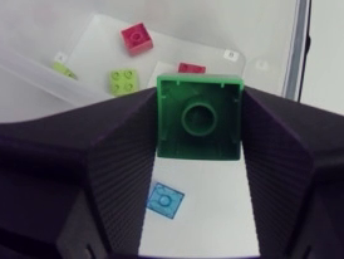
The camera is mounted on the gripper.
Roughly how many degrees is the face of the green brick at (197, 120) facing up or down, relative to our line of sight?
Down by 18°

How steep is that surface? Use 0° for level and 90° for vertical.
34°

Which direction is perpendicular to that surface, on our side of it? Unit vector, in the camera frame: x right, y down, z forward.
(-0.13, 0.34, -0.93)

